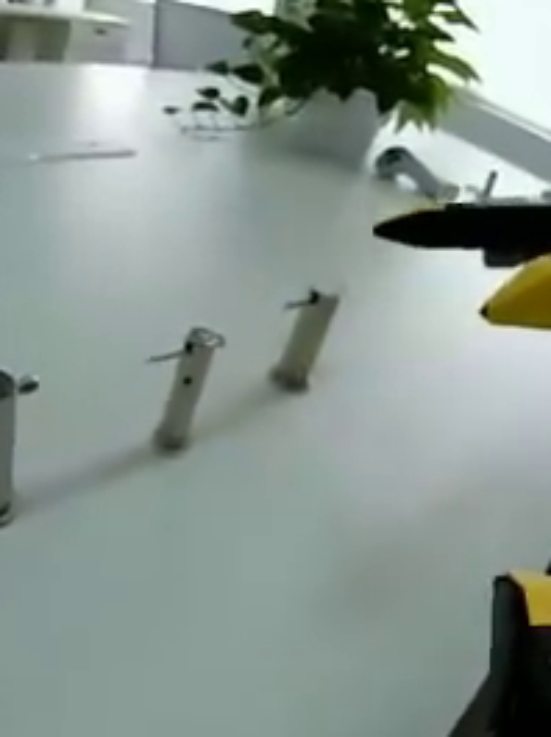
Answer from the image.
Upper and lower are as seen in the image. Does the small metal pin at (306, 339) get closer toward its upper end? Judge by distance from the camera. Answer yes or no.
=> Yes
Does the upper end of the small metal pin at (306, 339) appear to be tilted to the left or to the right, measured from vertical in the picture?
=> To the right
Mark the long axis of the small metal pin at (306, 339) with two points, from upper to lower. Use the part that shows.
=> (324, 289) and (286, 388)
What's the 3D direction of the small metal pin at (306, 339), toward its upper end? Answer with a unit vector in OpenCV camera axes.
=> x=0.29, y=-0.77, z=-0.57
